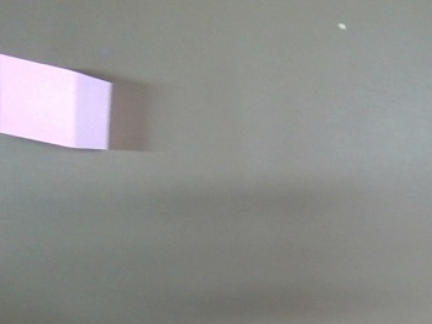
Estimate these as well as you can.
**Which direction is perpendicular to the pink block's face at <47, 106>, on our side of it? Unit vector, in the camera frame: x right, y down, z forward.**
x=-0.25, y=0.06, z=-0.97

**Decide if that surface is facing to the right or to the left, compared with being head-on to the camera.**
To the left

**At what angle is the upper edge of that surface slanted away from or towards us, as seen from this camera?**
0 deg

